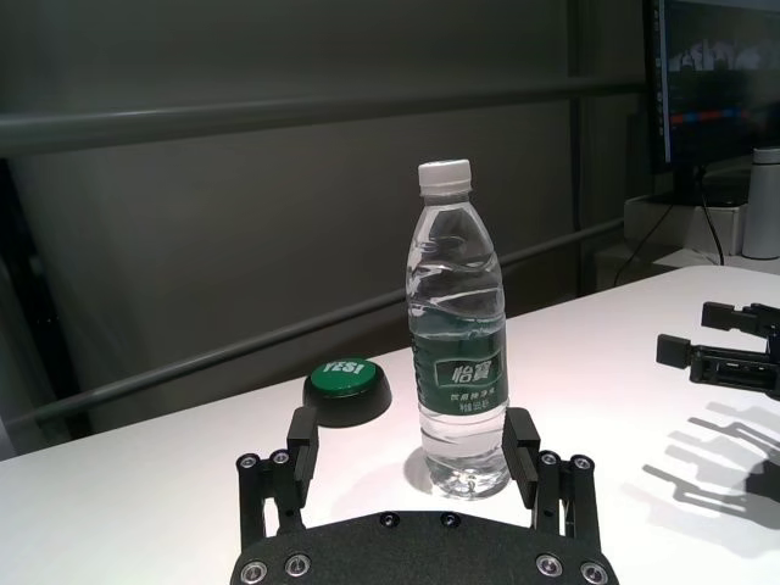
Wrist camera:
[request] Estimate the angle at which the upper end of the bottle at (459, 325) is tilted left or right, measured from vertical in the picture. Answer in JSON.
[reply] {"direction": "left", "degrees": 4}
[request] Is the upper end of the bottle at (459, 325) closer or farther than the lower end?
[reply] Closer.
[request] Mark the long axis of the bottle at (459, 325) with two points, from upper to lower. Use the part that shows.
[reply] (447, 161) and (471, 499)
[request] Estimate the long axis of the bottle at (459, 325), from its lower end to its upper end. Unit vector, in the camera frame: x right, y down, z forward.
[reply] x=-0.09, y=-0.98, z=-0.17
